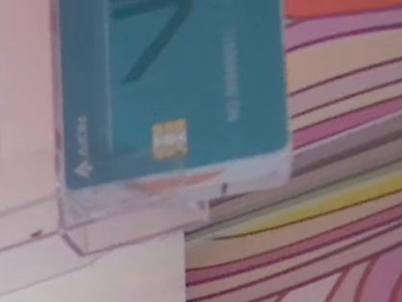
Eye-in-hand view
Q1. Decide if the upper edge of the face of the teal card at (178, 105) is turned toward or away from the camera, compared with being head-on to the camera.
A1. Away from the camera

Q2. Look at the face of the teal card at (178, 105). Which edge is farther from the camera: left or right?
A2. The right edge

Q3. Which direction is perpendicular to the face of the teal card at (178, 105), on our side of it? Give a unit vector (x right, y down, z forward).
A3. x=0.30, y=-0.48, z=-0.82

